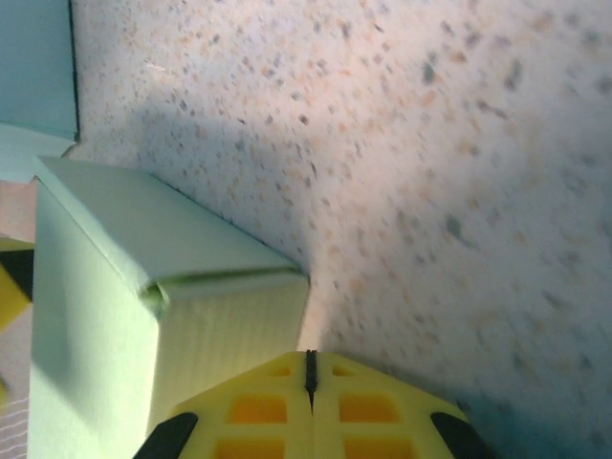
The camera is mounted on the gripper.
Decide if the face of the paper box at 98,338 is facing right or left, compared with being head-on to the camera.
left
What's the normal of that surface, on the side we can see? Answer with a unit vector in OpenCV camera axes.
(-0.67, 0.04, -0.74)
